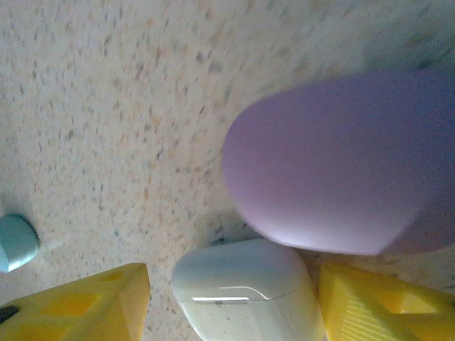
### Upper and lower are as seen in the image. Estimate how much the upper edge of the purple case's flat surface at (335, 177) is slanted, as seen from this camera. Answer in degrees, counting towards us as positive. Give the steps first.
Normal (right, down, forward): [-0.54, 0.28, -0.79]
Result: 18

